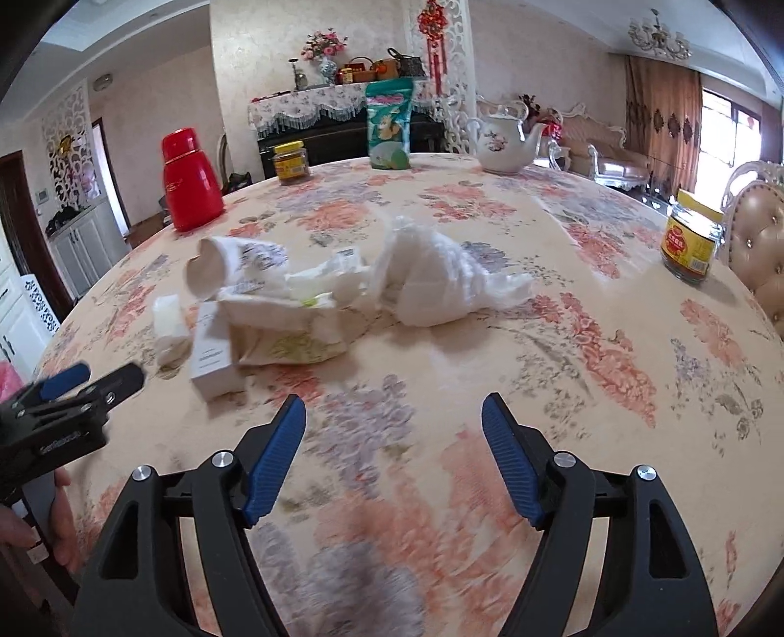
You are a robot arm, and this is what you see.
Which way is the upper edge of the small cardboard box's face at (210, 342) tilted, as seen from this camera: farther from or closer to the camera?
farther from the camera
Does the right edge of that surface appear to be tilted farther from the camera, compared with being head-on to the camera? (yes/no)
no
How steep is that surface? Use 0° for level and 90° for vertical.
1 degree
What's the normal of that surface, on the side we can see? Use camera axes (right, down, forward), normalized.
(-0.10, -0.77, -0.63)
